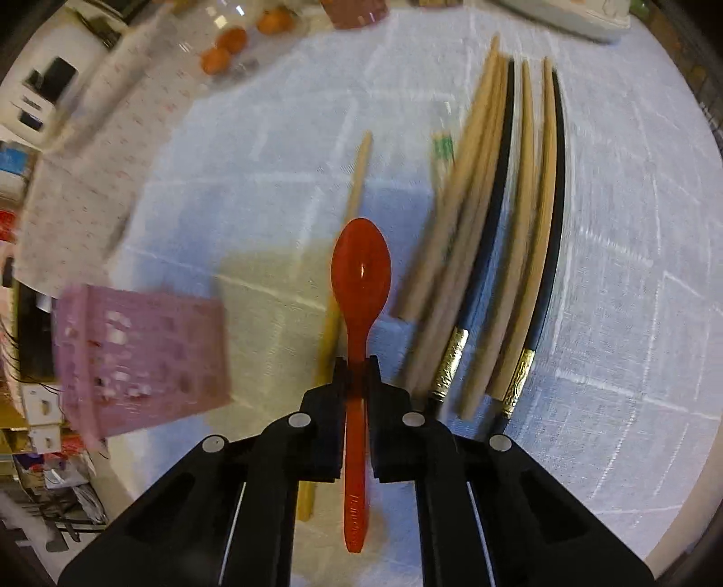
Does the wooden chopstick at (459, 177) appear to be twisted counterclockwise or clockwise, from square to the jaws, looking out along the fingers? CW
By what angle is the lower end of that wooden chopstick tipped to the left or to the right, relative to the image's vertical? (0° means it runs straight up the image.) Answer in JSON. {"direction": "left", "degrees": 17}
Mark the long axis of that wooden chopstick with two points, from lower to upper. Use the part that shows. (407, 321) and (496, 34)
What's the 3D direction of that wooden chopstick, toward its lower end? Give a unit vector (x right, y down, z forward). x=-0.37, y=0.93, z=0.01
